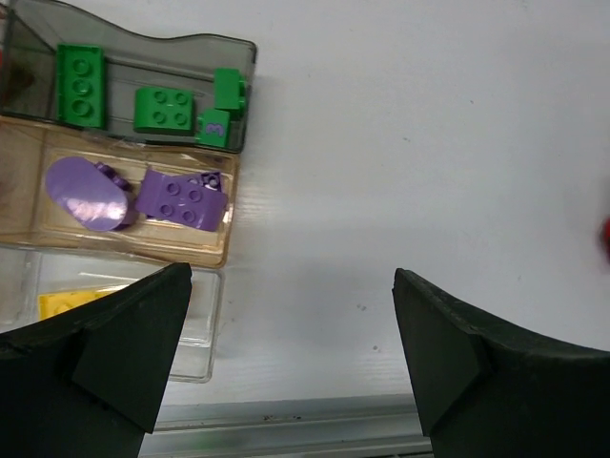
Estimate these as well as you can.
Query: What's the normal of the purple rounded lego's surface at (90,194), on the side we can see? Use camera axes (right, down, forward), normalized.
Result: [0.16, 0.01, -0.99]
